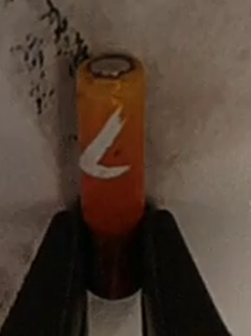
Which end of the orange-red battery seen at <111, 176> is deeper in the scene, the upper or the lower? Lower.
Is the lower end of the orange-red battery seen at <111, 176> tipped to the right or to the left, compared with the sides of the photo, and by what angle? Right by 1°.
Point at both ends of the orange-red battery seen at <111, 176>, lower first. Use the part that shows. <114, 297> and <109, 56>
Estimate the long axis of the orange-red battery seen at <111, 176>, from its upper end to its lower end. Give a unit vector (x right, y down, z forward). [0.01, 0.81, 0.58]
